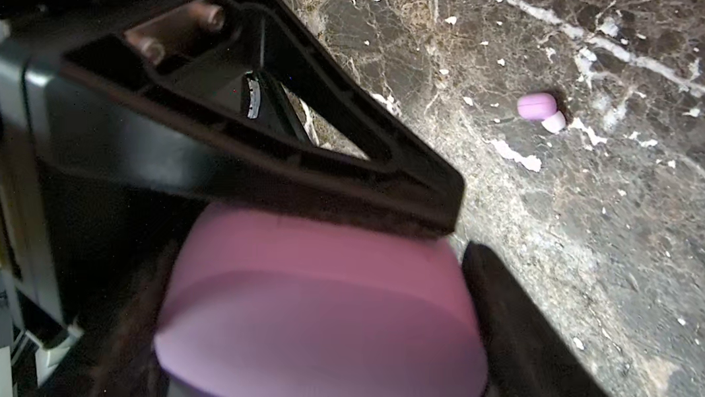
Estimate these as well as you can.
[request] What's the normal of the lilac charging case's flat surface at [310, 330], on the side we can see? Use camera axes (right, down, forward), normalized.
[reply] [0.04, 0.56, -0.83]
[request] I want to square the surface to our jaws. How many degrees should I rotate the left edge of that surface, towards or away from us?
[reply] turn it 3 degrees towards us
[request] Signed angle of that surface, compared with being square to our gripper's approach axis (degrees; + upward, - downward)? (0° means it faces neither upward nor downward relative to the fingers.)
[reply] 14
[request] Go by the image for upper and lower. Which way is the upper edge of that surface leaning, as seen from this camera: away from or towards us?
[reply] towards
